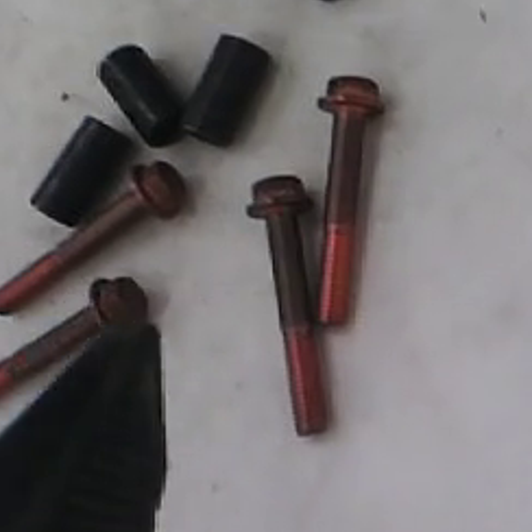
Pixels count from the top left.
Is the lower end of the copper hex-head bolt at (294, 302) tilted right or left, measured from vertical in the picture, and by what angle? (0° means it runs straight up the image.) Right by 8 deg.
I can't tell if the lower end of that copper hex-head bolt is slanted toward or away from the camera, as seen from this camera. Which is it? Toward.
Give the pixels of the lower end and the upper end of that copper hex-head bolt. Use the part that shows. (314, 434) and (276, 176)
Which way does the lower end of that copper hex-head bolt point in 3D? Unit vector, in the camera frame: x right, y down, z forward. (0.14, 0.97, -0.21)
